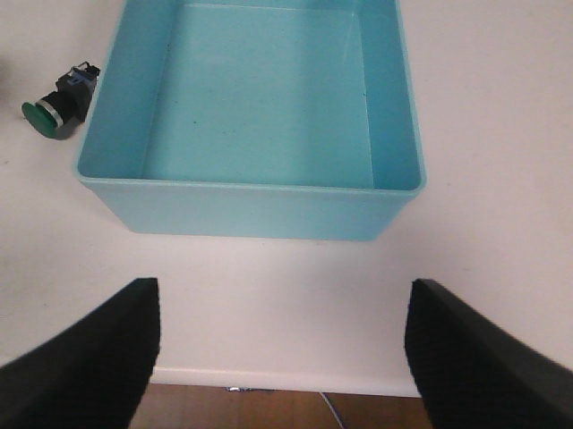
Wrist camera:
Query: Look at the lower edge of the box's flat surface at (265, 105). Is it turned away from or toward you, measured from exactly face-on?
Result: Toward.
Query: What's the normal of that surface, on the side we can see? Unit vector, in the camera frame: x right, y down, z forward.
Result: x=0.05, y=-0.45, z=-0.89
